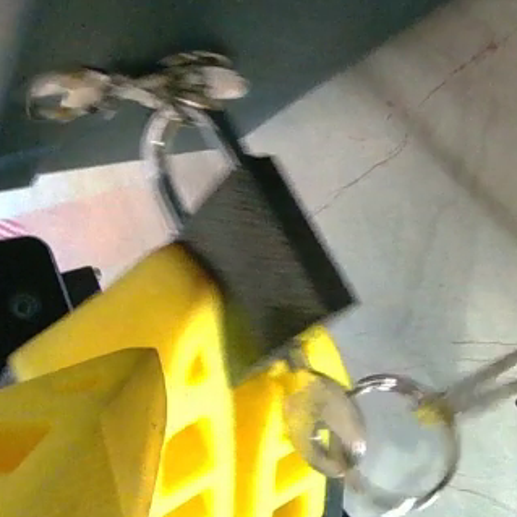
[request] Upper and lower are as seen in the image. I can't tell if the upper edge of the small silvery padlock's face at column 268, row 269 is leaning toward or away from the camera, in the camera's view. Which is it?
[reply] Toward the camera
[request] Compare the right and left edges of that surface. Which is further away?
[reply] The left edge
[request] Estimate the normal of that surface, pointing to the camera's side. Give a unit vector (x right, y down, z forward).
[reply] x=-0.66, y=0.25, z=-0.71
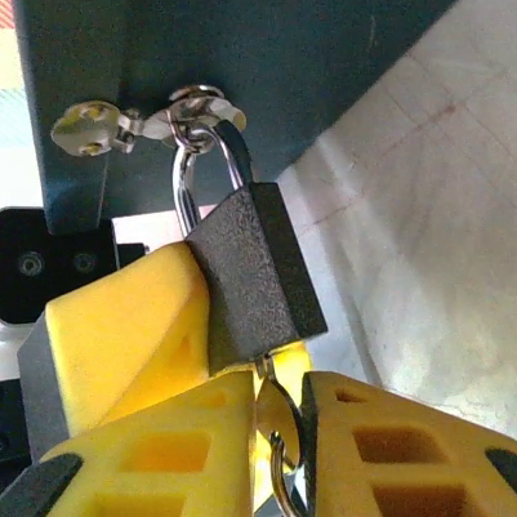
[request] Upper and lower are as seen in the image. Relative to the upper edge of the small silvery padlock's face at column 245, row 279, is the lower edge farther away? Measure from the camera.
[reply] Yes
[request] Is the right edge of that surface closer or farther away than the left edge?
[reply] Closer
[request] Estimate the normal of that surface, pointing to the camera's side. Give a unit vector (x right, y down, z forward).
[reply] x=-0.77, y=0.11, z=-0.63
